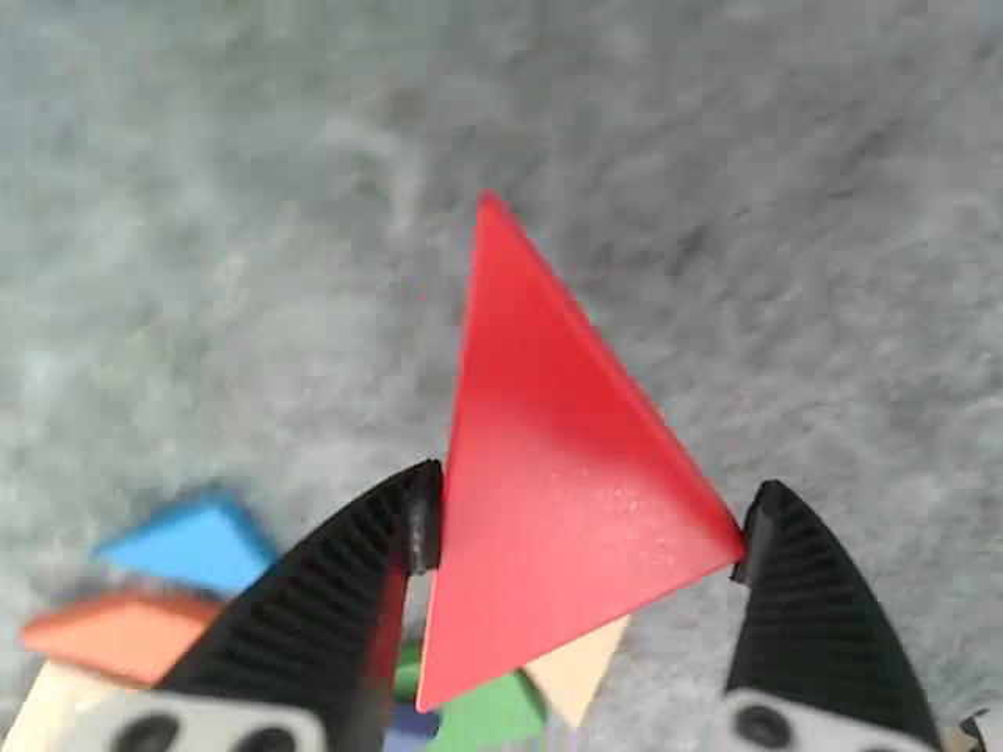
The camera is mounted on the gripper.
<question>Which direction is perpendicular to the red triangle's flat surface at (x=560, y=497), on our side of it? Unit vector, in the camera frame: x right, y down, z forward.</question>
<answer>x=-0.16, y=0.24, z=-0.96</answer>
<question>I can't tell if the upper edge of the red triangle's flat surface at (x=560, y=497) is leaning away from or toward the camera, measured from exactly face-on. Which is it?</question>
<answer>toward</answer>
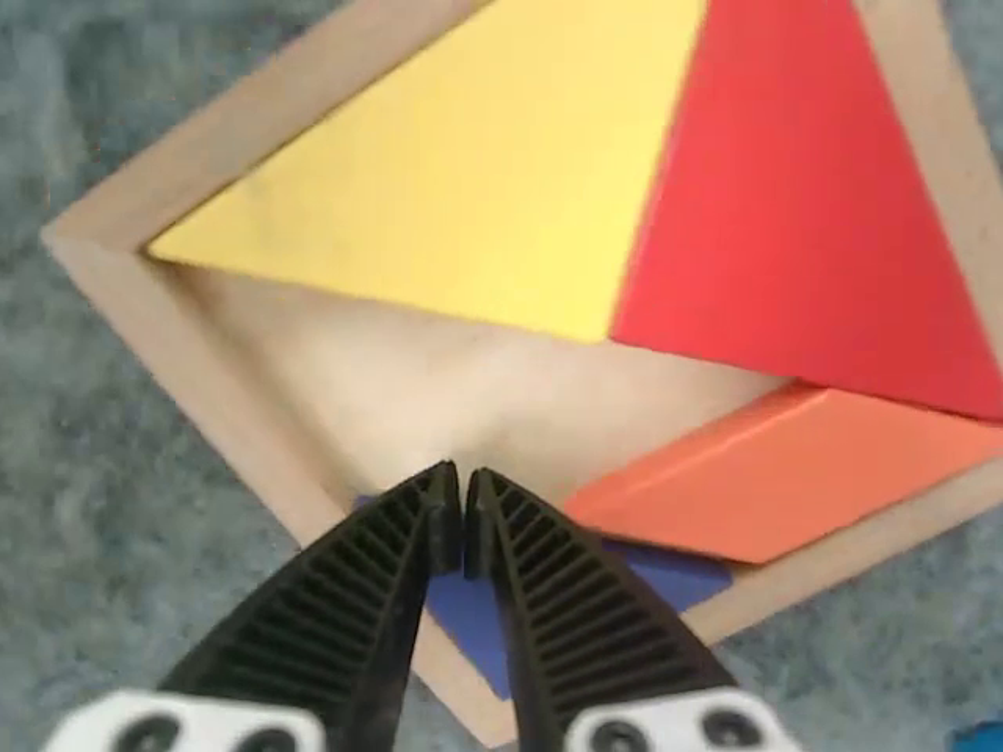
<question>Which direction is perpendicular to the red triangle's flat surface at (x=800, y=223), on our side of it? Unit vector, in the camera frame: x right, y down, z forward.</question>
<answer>x=0.01, y=0.34, z=-0.94</answer>
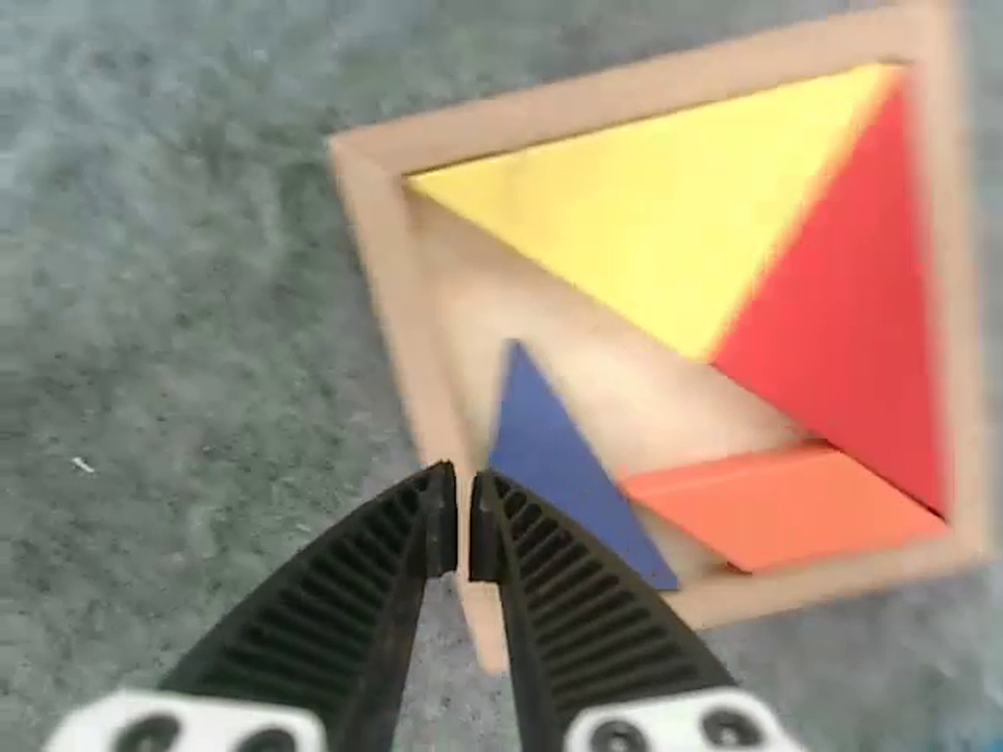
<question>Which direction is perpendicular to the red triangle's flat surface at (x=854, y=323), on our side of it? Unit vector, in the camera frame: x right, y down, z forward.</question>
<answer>x=0.04, y=0.24, z=-0.97</answer>
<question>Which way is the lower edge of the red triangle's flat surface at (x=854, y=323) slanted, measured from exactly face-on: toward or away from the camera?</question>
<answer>away</answer>
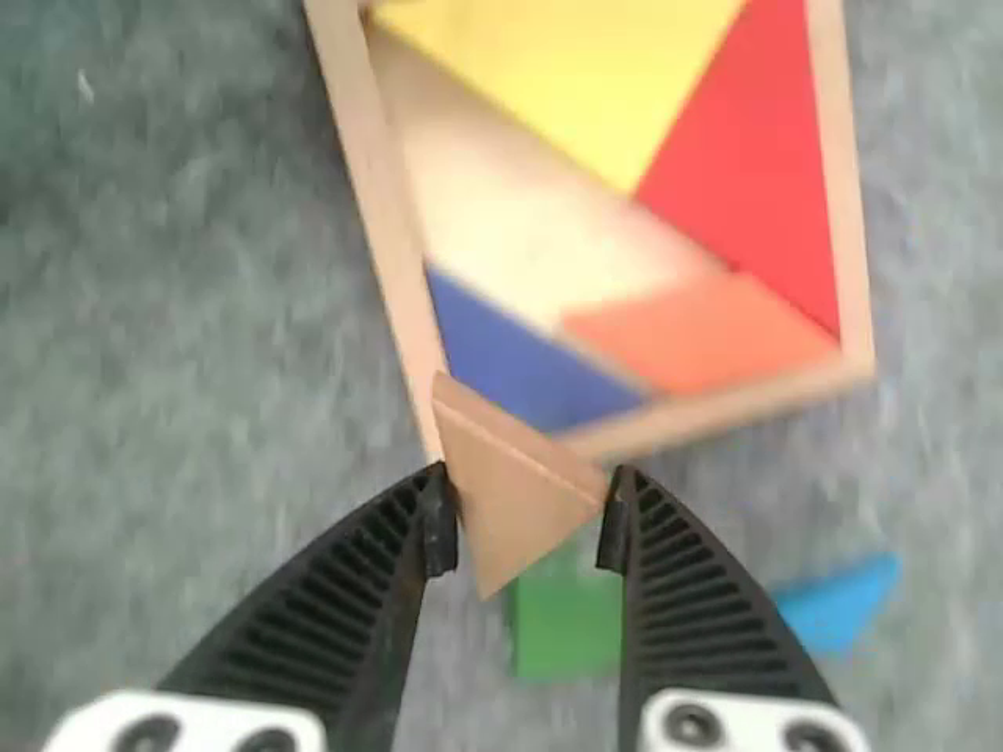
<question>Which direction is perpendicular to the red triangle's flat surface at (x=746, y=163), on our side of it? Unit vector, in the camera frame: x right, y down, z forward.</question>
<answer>x=0.17, y=0.21, z=-0.96</answer>
